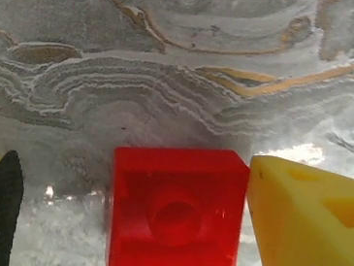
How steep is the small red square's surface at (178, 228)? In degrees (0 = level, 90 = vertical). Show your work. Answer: Normal (right, down, forward): x=0.22, y=0.42, z=-0.88
Up: x=0.23, y=0.40, z=-0.89
Result: 1 deg
